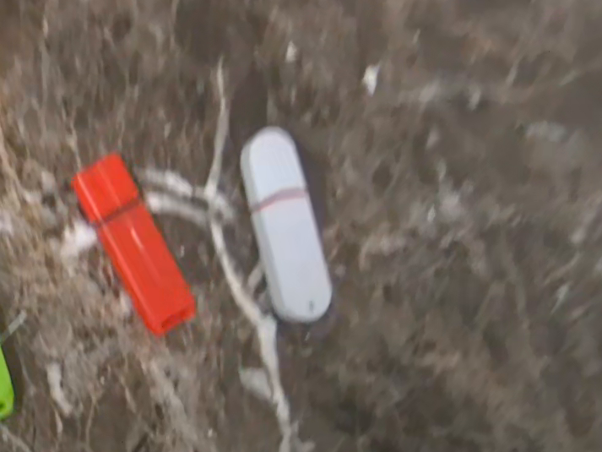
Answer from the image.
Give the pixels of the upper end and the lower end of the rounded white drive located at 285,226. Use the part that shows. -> 263,127 and 306,323
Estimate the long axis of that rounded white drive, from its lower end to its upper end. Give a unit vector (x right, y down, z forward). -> x=-0.24, y=-0.97, z=0.07
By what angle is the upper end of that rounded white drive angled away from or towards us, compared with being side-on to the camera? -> away by 4 deg
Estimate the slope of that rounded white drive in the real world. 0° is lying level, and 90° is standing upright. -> 0 deg
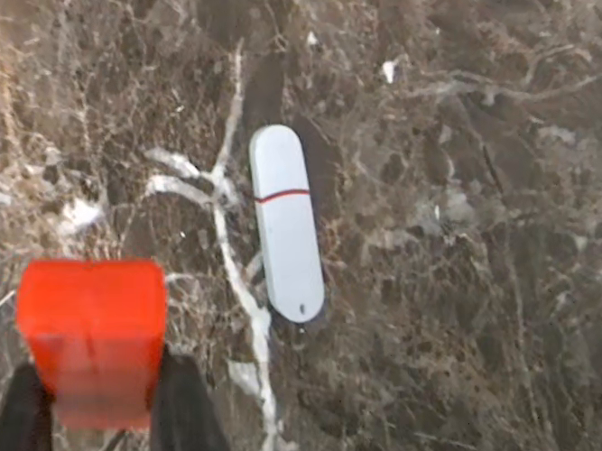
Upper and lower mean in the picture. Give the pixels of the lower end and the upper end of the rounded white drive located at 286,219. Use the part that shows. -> 299,322 and 274,125
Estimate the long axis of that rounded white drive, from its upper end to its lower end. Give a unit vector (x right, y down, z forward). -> x=0.09, y=0.98, z=0.19
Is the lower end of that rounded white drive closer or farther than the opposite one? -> farther
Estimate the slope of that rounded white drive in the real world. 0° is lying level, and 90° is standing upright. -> 1 deg
